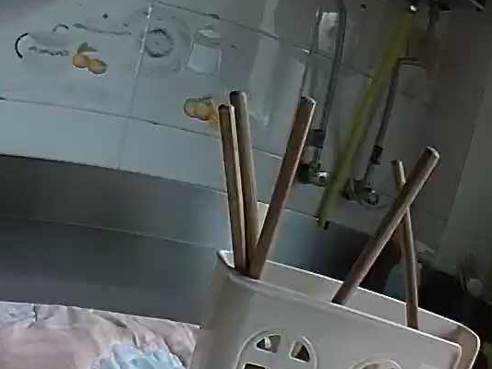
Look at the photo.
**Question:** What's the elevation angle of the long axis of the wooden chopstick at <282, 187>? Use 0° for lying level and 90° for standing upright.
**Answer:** 69 degrees

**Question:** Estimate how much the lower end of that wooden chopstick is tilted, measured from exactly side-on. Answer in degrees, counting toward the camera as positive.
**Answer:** -25

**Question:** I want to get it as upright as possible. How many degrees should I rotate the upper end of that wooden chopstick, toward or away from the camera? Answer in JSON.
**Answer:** {"turn": "away", "degrees": 21}

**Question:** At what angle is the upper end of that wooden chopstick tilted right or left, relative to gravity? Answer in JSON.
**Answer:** {"direction": "right", "degrees": 2}

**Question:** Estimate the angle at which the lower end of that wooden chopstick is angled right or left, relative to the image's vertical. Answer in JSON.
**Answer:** {"direction": "left", "degrees": 18}

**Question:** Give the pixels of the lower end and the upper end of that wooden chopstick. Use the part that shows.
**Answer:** <252, 277> and <310, 97>

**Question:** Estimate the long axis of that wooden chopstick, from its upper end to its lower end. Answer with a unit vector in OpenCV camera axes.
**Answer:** x=-0.25, y=0.87, z=0.42

